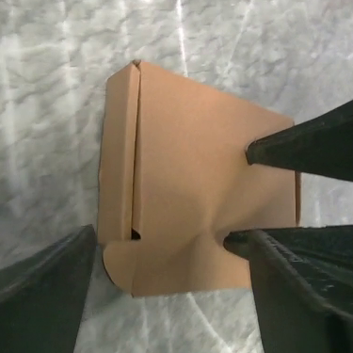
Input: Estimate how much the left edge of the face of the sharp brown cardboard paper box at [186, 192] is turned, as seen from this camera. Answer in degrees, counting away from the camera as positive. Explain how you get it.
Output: Normal (right, down, forward): [0.62, -0.14, -0.77]
Result: -40
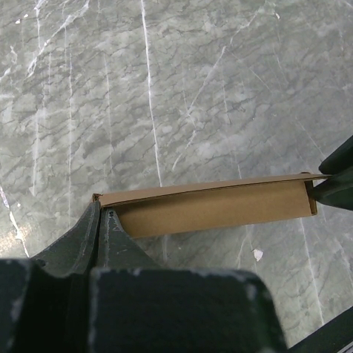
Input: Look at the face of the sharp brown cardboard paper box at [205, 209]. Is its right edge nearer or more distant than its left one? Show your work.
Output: Normal (right, down, forward): [0.38, 0.29, -0.88]
Result: More distant
